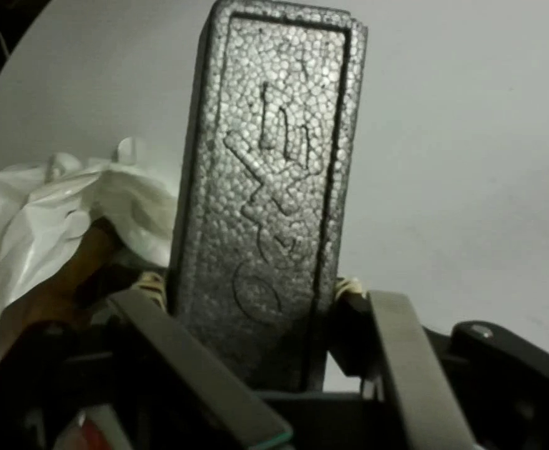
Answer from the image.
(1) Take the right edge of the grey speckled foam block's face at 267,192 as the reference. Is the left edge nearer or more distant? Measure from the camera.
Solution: nearer
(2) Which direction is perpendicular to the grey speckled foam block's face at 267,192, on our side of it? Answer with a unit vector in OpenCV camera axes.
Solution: [0.27, 0.05, -0.96]
